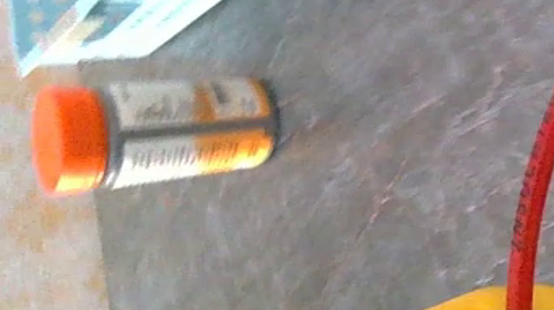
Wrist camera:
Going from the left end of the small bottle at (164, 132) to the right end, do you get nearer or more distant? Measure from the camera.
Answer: More distant
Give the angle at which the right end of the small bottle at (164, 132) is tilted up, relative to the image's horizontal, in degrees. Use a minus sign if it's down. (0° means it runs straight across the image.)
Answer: 6
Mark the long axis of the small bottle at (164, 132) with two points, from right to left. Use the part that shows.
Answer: (276, 120) and (32, 146)
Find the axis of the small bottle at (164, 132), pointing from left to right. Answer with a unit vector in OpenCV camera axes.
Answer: [0.88, -0.12, 0.47]
